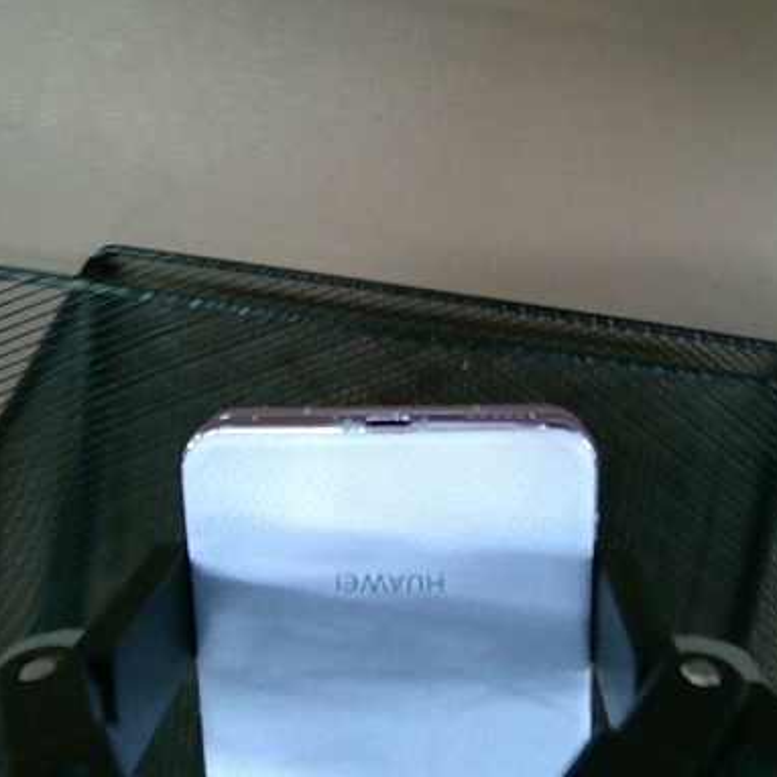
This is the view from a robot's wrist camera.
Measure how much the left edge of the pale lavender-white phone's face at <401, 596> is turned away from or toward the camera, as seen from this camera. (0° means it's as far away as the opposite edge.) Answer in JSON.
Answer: {"direction": "away", "degrees": 4}
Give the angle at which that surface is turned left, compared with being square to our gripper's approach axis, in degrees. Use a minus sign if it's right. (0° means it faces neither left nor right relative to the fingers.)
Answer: 1
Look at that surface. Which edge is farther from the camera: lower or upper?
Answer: The lower edge.
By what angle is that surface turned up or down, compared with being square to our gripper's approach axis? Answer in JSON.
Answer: {"direction": "none", "degrees": 0}
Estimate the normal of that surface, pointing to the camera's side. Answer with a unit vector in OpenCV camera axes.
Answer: x=-0.09, y=0.24, z=-0.97
